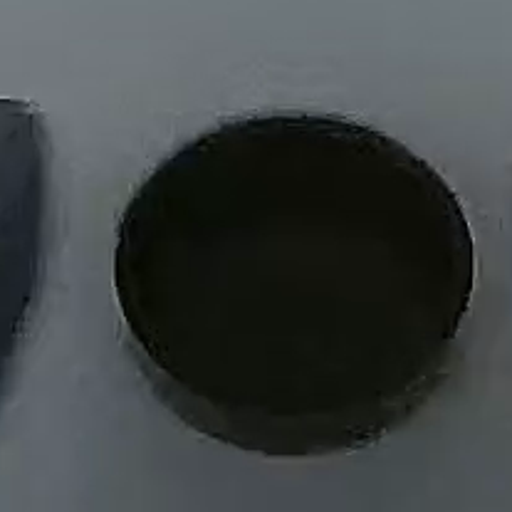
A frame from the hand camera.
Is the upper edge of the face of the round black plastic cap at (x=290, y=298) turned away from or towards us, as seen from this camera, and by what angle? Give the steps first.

Normal (right, down, forward): (-0.02, -0.42, -0.91)
Result: 23 degrees away

